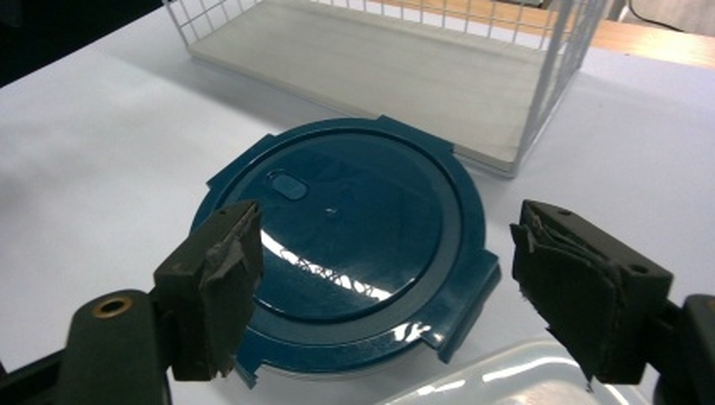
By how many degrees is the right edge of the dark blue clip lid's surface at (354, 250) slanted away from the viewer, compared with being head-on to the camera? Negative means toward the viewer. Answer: -8
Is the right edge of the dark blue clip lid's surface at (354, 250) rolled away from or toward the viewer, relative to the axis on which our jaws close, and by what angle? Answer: 7 degrees toward.
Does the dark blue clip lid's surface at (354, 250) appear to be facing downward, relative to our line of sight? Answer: No.
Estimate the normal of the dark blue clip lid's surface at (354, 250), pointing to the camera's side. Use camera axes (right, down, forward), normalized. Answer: x=-0.11, y=-0.59, z=-0.80
